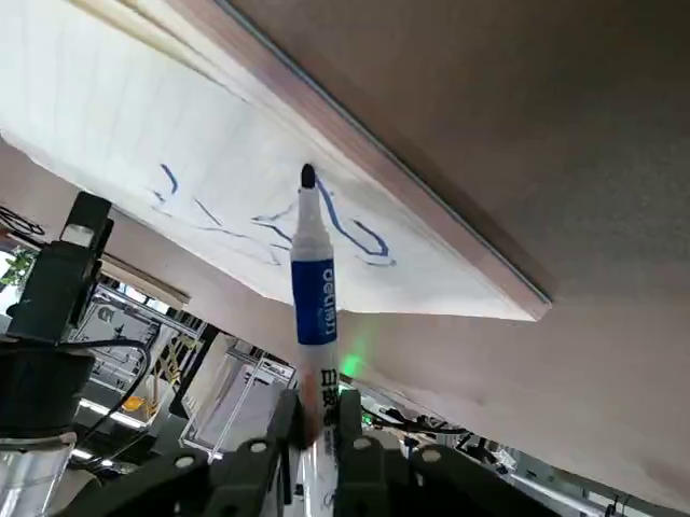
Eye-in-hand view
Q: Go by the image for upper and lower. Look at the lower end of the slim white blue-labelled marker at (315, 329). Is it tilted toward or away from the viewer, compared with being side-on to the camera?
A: Away
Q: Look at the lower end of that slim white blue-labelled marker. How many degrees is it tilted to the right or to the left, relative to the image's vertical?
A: Right by 3 degrees
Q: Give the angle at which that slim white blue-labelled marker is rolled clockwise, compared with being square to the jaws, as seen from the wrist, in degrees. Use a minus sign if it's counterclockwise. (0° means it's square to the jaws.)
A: -1
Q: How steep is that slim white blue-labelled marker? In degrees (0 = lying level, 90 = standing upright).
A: 50 degrees
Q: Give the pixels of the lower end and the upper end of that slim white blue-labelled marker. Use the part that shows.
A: (324, 516) and (308, 164)
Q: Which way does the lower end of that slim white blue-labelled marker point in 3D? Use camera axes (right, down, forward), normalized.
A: x=0.03, y=0.98, z=0.17
